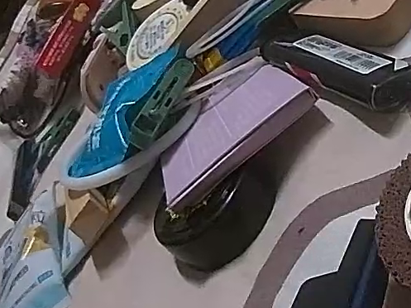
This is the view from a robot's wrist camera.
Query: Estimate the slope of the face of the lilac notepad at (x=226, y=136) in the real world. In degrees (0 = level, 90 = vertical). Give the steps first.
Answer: Normal (right, down, forward): [-0.61, -0.72, -0.33]
Up: [-0.63, -0.60, -0.49]
Result: 11°
